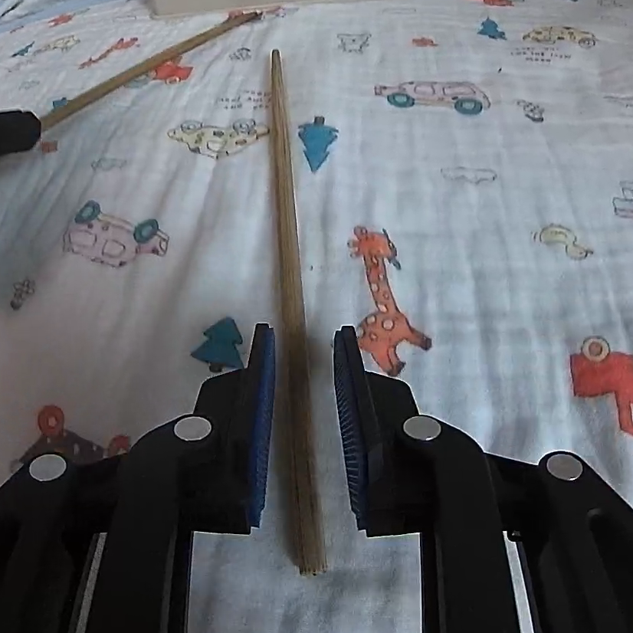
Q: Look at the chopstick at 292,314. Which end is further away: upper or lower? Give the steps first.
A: Ends: upper 274,50; lower 312,574
Axis, lower to upper (right, down, forward): x=-0.09, y=-0.87, z=0.49
Result: the upper end
